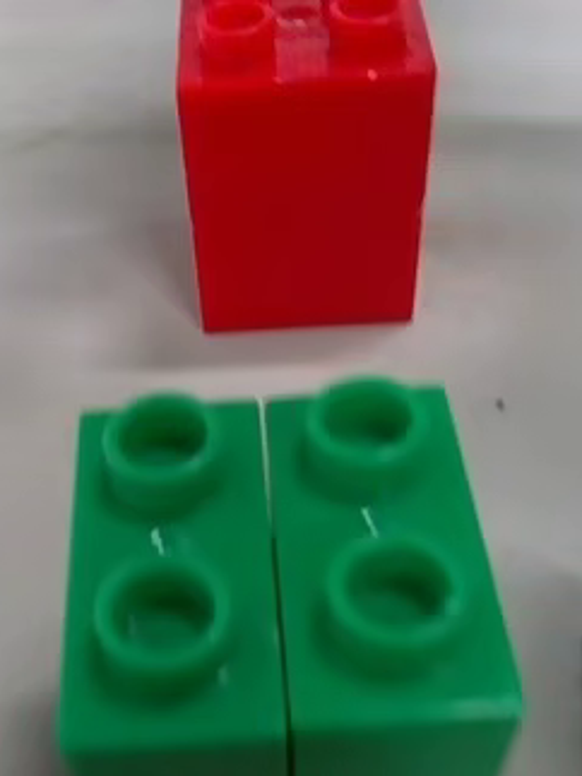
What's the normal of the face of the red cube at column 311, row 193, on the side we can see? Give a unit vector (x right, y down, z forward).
x=0.03, y=0.66, z=-0.75
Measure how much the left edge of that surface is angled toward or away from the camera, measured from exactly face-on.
Toward by 4 deg
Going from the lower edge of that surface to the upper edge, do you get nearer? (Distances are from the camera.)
Yes
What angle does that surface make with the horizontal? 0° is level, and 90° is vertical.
89 deg
